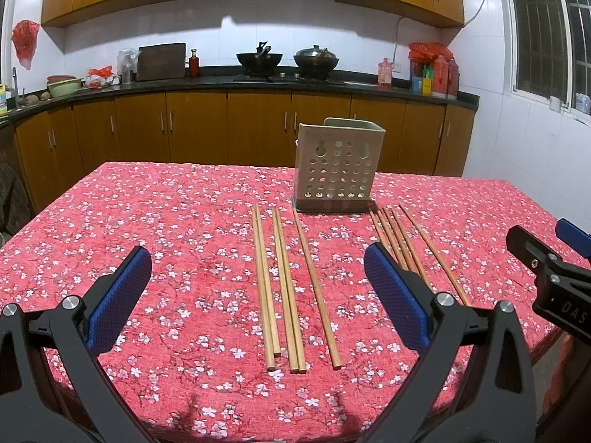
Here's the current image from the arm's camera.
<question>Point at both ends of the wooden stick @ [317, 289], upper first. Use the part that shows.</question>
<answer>[293, 207] and [338, 369]</answer>
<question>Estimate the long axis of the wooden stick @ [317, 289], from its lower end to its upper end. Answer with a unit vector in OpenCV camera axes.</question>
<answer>(-0.16, -0.57, 0.80)</answer>
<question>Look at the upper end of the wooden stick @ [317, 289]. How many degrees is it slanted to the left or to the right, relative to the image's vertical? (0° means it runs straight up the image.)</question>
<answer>15° left</answer>
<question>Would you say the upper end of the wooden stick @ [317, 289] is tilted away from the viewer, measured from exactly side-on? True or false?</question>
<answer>true</answer>
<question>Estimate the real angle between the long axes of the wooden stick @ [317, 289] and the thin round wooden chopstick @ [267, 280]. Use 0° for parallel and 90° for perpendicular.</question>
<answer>3°</answer>
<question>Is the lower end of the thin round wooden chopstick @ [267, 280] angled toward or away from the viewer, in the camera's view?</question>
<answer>toward</answer>
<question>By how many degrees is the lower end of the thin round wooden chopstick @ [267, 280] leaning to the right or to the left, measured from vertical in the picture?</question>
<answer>8° right</answer>
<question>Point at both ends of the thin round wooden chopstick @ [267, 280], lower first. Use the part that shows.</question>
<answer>[278, 356] and [256, 204]</answer>
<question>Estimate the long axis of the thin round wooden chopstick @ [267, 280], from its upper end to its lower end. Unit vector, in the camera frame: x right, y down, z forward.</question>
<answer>(0.20, 0.54, -0.82)</answer>
